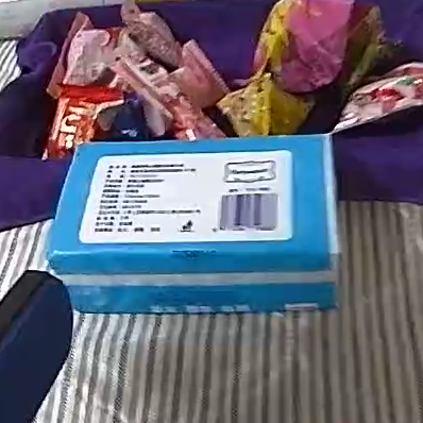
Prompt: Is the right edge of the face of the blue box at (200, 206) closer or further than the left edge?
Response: Closer.

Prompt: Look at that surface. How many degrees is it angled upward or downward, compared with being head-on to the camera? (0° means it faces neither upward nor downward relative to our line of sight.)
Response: 40° up.

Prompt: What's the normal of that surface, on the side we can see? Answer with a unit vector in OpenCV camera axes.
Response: [-0.14, -0.62, -0.77]

